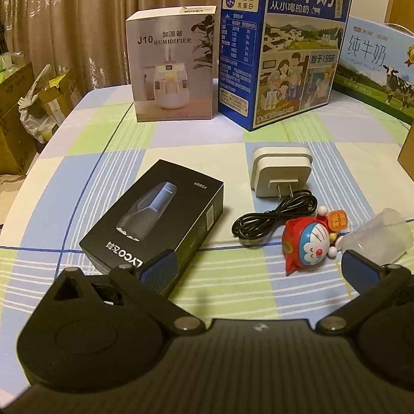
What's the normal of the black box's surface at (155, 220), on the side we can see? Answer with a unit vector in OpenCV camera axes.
(-0.03, -0.64, -0.77)
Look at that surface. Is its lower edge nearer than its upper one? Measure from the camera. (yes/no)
Yes
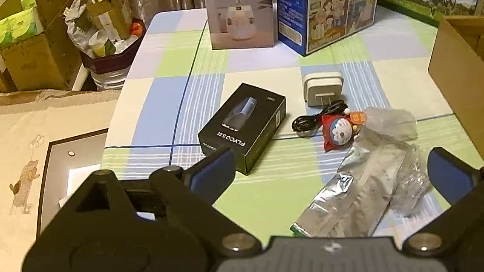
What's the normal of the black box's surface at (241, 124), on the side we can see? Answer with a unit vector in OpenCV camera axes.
(-0.10, -0.63, -0.77)
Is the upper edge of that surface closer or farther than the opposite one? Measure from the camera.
Farther
